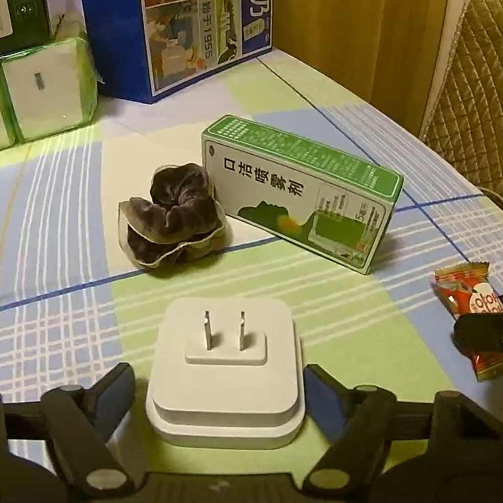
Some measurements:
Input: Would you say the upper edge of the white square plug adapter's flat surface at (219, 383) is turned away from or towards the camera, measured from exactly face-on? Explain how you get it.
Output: Normal (right, down, forward): [0.05, -0.73, -0.68]
Result: Away.
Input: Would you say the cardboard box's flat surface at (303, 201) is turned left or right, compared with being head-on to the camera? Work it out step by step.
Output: Normal (right, down, forward): [-0.47, 0.60, -0.64]
Result: Left.
